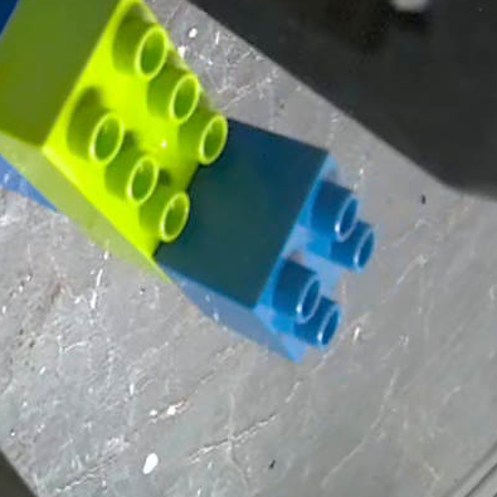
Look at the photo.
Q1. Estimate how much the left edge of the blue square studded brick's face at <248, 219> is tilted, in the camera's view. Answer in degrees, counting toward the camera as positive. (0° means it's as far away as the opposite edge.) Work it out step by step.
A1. Normal (right, down, forward): (-0.15, -0.27, -0.95)
Result: -9

